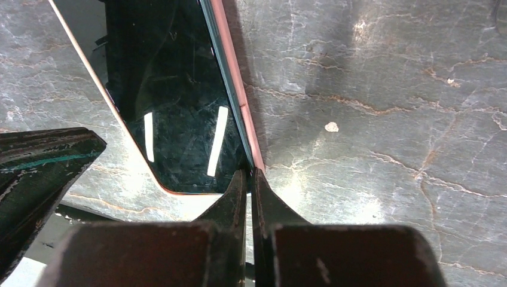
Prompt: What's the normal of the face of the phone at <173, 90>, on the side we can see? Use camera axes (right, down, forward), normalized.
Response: (-0.21, 0.50, -0.84)

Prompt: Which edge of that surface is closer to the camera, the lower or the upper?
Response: upper

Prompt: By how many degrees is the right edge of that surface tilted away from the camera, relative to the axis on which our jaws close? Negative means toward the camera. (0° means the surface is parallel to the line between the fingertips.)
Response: -13

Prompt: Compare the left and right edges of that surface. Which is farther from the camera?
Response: left

